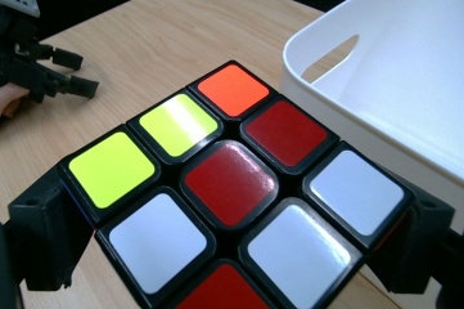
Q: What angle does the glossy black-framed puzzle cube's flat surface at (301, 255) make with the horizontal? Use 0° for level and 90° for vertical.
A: 9°
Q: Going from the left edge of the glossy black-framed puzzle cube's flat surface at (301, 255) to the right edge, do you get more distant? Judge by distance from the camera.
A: yes
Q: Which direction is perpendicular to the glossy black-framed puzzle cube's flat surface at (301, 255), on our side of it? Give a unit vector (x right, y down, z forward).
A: x=0.13, y=-0.48, z=-0.87
